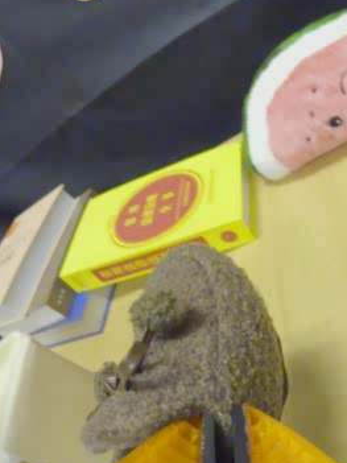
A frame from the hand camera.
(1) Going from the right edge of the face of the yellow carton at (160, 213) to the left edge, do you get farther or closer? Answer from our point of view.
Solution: farther
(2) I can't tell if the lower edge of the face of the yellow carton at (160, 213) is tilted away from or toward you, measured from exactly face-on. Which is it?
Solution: toward me
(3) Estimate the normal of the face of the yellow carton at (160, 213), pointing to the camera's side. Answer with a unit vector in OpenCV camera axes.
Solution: x=-0.52, y=-0.60, z=-0.61
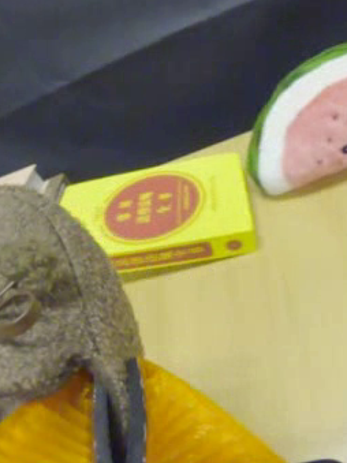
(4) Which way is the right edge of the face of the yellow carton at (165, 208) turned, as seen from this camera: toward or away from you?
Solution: toward me
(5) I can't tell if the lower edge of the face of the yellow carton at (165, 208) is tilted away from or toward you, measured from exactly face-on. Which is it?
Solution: toward me
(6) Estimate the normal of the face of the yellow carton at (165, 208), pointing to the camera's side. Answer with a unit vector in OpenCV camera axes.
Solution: x=-0.26, y=-0.64, z=-0.72
